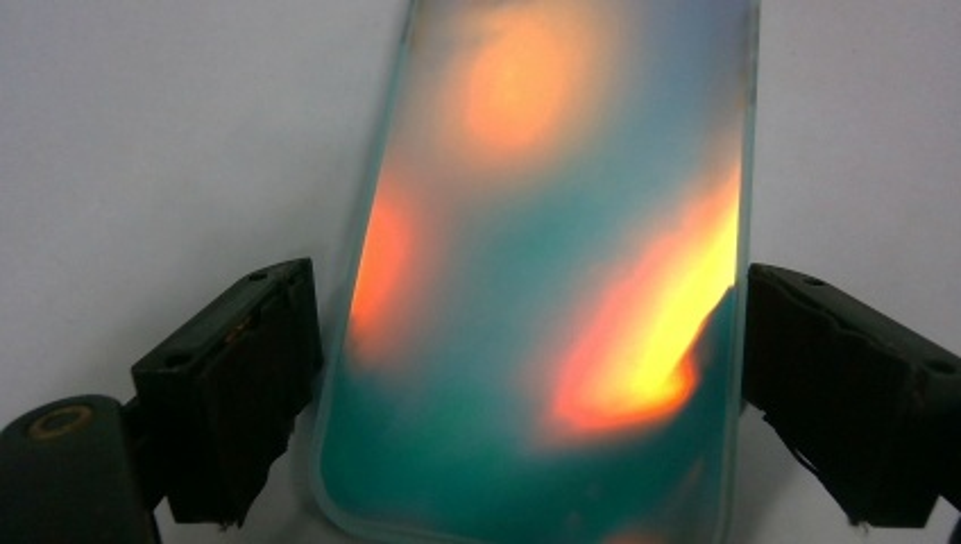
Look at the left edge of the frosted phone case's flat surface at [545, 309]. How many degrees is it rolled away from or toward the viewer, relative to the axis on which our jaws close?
2 deg away
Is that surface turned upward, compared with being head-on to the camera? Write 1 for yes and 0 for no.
1
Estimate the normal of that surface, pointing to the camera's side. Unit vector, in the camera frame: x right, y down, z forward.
(-0.03, -0.22, -0.97)
